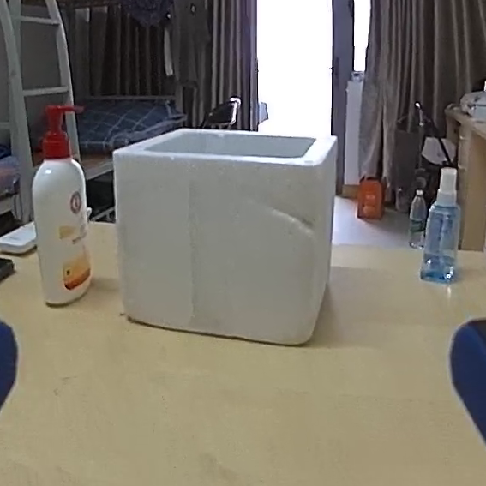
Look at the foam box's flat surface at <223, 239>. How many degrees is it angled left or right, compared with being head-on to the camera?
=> left by 17 deg
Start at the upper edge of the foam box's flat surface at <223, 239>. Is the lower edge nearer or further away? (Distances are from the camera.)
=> further away
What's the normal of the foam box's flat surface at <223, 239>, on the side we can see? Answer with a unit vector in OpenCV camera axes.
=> [-0.24, 0.33, -0.91]
